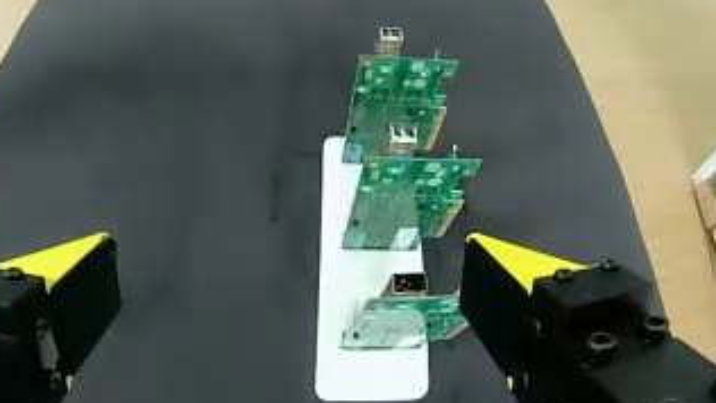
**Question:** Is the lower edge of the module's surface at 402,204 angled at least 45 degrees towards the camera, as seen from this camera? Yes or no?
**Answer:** no

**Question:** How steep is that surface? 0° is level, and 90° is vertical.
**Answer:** 90 degrees

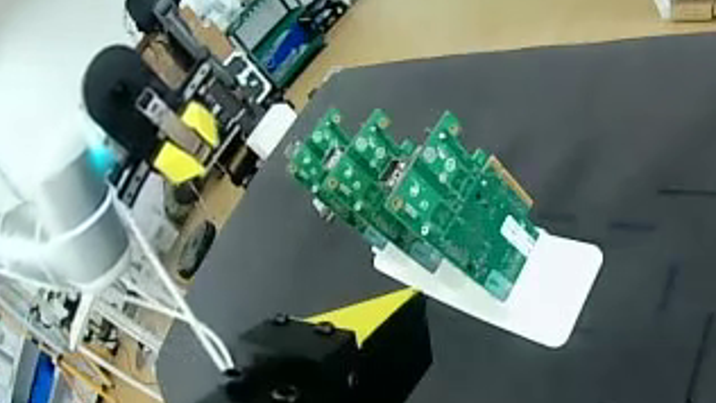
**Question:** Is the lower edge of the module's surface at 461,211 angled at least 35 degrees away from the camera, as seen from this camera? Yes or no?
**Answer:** no

